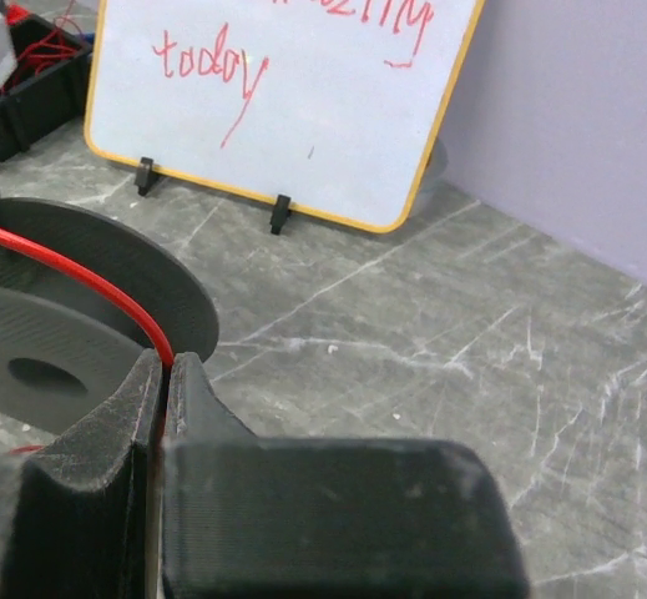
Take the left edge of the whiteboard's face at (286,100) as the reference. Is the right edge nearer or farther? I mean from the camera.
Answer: Nearer
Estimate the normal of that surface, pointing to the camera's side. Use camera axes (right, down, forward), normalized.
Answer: x=-0.13, y=0.30, z=-0.95
